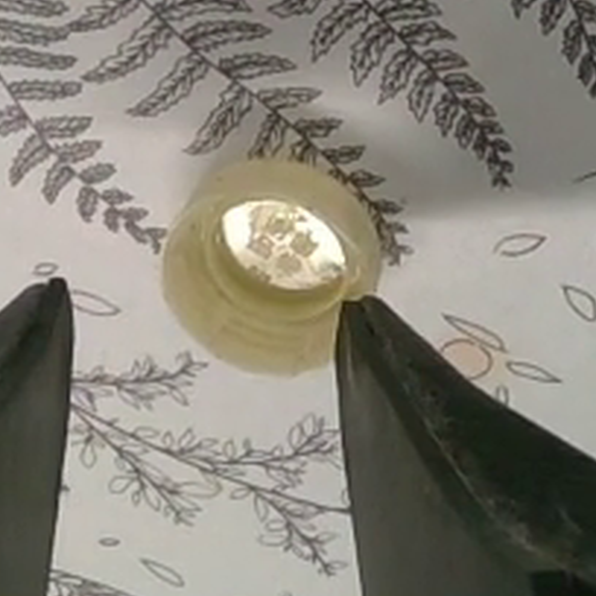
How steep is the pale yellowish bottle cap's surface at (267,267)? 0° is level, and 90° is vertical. 2 degrees
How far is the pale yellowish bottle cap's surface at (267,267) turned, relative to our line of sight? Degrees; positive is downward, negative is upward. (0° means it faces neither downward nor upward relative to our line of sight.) 33
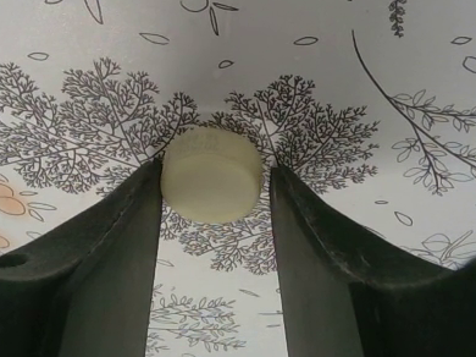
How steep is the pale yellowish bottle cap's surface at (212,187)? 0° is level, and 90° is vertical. 7 degrees
